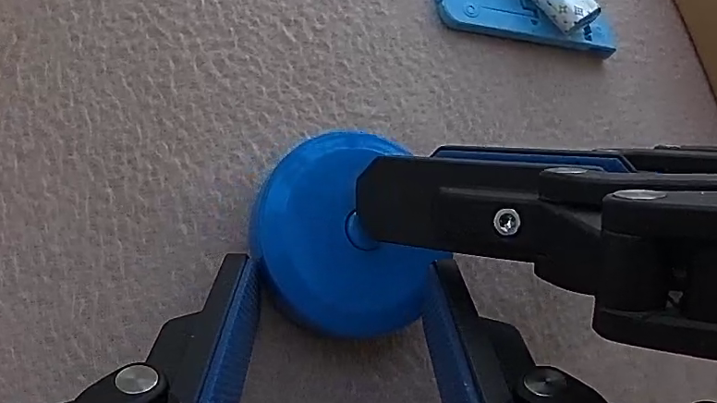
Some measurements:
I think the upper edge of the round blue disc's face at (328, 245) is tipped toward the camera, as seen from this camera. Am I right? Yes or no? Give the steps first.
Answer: Normal (right, down, forward): x=0.35, y=-0.28, z=-0.89
Result: No.
